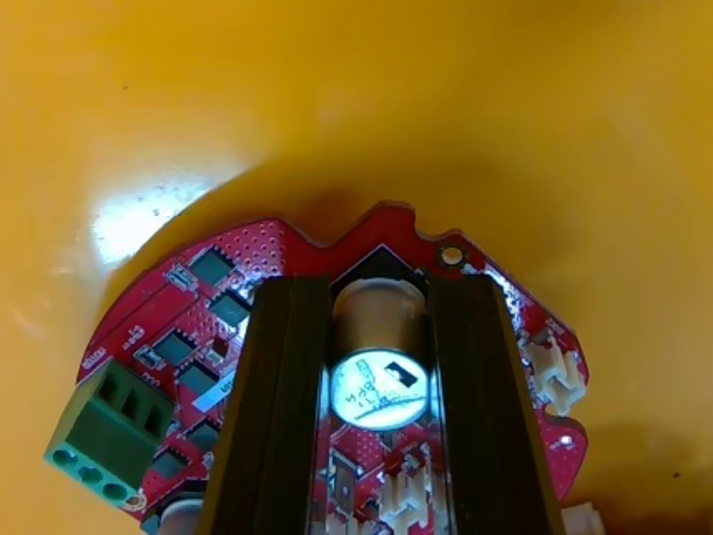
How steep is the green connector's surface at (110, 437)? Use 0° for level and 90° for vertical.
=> 61 degrees
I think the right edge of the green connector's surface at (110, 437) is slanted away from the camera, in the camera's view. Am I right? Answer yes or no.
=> yes
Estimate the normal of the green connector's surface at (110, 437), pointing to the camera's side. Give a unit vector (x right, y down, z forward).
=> [0.69, -0.12, -0.71]
